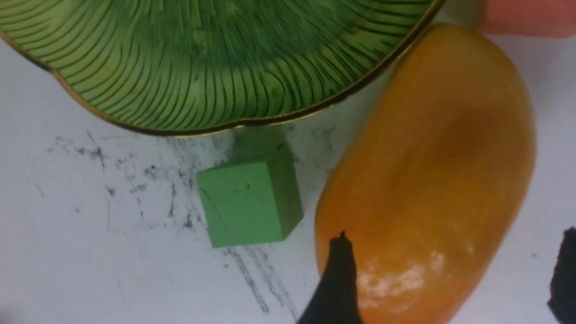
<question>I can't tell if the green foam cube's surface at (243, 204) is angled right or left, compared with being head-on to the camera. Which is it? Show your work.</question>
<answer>Normal (right, down, forward): x=-0.29, y=0.15, z=-0.95
Result: Left.</answer>
